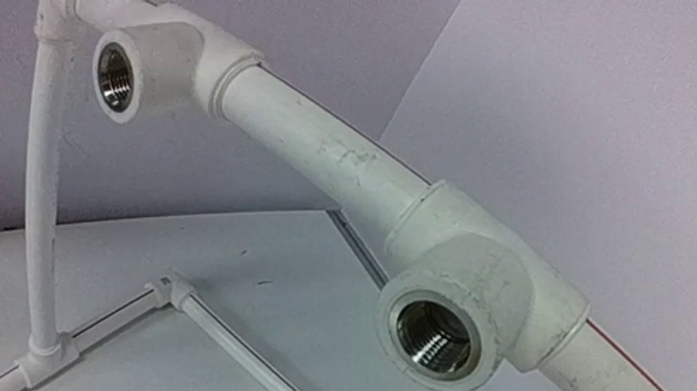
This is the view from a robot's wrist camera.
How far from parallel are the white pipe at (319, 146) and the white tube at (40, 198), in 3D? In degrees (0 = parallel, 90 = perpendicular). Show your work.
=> Ends: right (404, 216); left (232, 79)
Axis, left to right (right, down, forward): [0.72, 0.62, -0.31]
Other ends: upper (55, 40); lower (46, 355)
Other axis, lower to upper: [0.43, -0.76, -0.49]
Result: 90°.
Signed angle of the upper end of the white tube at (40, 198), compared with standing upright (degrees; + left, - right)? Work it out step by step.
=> Ends: upper (55, 40); lower (46, 355)
Axis, lower to upper (right, down, forward): [0.43, -0.76, -0.49]
Up: [0.41, -0.78, -0.48]
Result: 0
